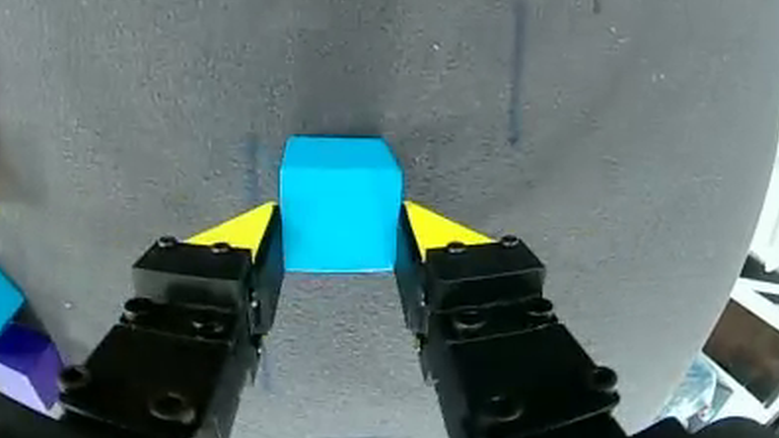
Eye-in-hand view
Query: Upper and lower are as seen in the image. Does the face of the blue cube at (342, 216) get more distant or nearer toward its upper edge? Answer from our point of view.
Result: nearer
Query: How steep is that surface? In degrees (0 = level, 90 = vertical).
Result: 2 degrees
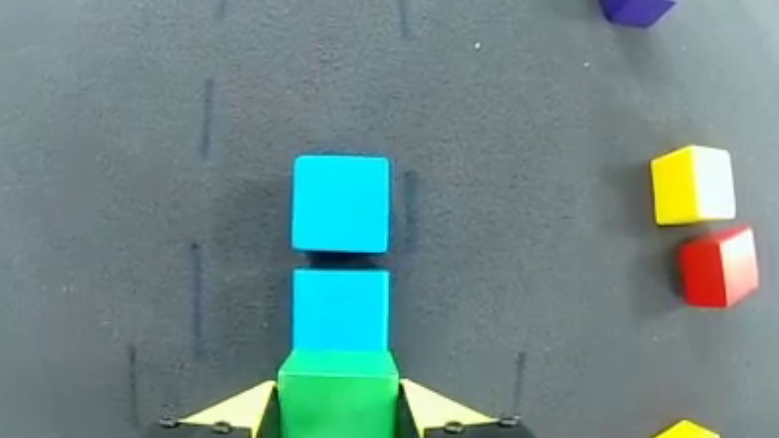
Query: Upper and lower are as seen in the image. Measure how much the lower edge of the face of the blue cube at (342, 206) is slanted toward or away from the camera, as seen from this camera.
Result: toward the camera by 8 degrees
